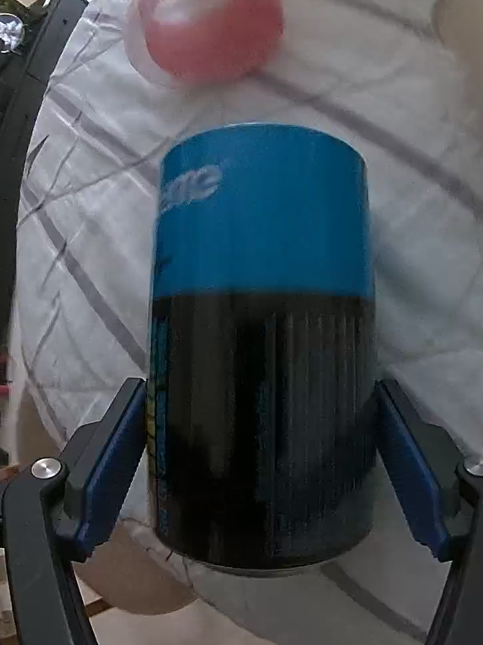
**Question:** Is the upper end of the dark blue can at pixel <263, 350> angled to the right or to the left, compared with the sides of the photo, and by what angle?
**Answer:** 1 degree right

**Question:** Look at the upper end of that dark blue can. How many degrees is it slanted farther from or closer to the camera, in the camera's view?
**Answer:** 0 degrees

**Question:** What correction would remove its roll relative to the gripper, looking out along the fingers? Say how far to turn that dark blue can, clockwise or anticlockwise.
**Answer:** turn it 1 degree anticlockwise

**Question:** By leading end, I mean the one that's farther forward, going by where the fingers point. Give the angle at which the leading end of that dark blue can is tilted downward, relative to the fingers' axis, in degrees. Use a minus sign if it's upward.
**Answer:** -66

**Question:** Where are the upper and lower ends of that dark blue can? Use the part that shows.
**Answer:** <265, 124> and <260, 573>

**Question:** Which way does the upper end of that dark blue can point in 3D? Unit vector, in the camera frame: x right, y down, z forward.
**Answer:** x=0.02, y=-1.00, z=0.07

